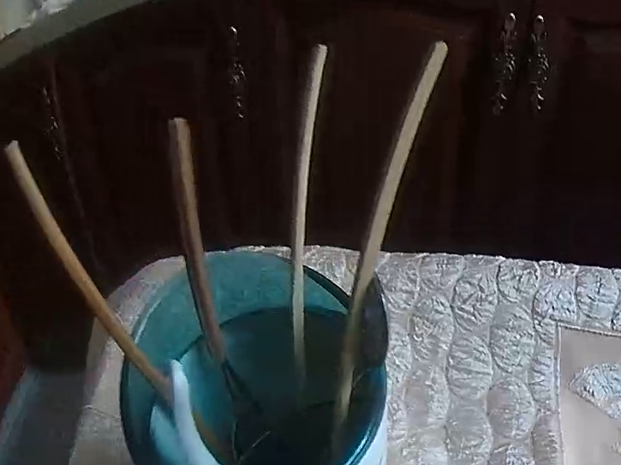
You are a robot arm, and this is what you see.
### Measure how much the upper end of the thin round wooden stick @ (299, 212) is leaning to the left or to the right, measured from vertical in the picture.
3° right

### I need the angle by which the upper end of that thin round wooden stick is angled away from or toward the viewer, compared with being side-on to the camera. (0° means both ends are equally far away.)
8° toward

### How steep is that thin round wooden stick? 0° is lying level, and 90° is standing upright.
66°

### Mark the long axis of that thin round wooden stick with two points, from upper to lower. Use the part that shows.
(321, 44) and (301, 384)

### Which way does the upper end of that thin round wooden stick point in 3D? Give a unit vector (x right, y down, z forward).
x=0.01, y=-0.99, z=-0.16

